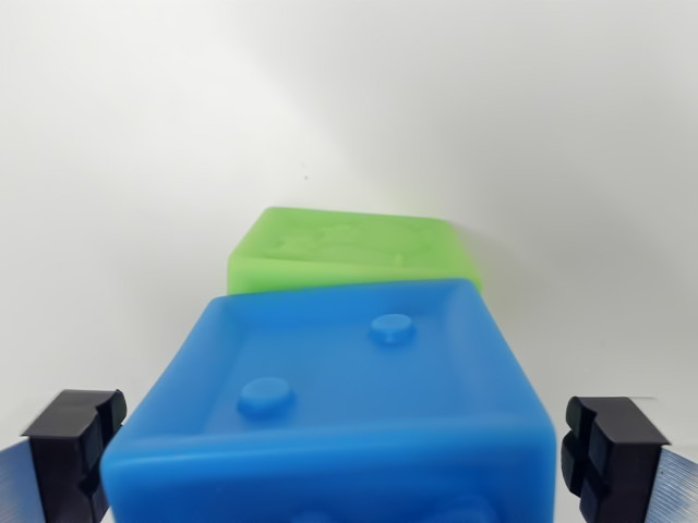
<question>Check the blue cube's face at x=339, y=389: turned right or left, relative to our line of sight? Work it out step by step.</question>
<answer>Normal (right, down, forward): [-0.07, -0.95, -0.30]
Result: Left.</answer>
